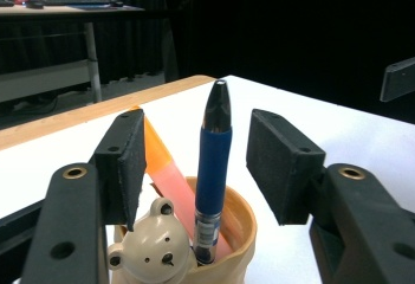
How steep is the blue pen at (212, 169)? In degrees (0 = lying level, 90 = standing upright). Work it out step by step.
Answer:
Ends: lower (204, 264); upper (220, 79)
Axis, upper to lower (right, down, forward): (-0.06, 0.87, 0.49)
Up: (0.10, -0.85, -0.51)
Result: 87 deg
